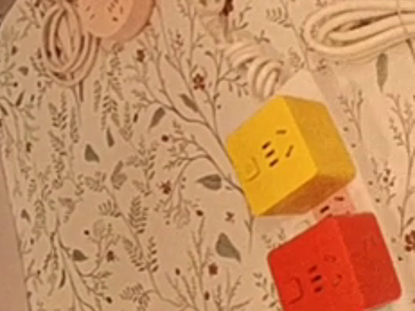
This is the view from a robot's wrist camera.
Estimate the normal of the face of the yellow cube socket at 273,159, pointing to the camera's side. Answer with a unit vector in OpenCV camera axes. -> [-0.65, -0.03, -0.76]
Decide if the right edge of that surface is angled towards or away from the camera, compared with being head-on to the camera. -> Towards.
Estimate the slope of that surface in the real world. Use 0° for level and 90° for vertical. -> 2°.
